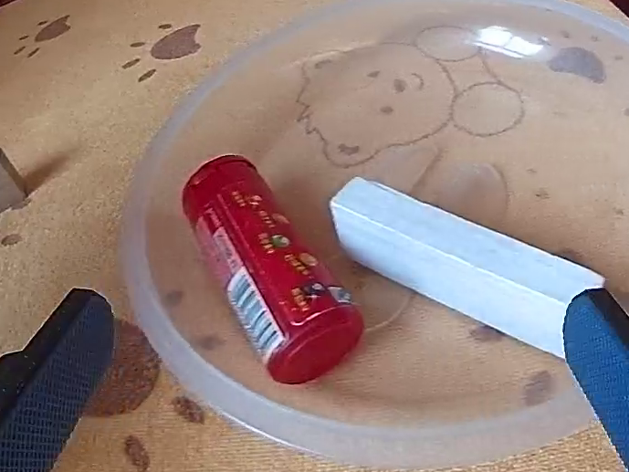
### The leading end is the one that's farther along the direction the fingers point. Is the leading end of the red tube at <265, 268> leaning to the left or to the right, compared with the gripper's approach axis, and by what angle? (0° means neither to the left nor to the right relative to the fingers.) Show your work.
Ends: upper <199, 165>; lower <335, 368>
Axis, lower to upper (right, down, forward): x=-0.50, y=-0.63, z=0.60
Fingers: x=0.04, y=-0.43, z=0.90
Result: 34° to the left.

